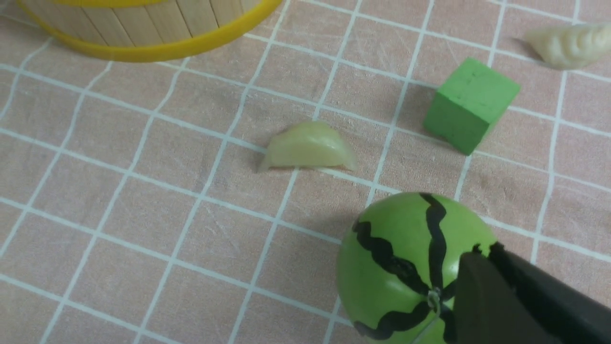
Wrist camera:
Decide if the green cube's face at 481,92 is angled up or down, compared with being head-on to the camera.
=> Up
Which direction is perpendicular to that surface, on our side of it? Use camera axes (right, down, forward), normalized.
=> (0.02, -0.47, -0.88)
